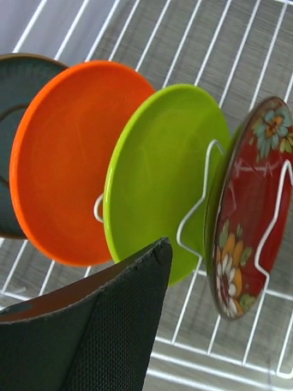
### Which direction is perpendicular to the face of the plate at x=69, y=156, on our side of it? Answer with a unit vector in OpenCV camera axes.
x=0.69, y=0.08, z=-0.72

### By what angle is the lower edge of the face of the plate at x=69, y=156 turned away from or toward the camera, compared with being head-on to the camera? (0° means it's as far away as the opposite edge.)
0°

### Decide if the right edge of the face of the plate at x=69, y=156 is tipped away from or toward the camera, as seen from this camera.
Away from the camera

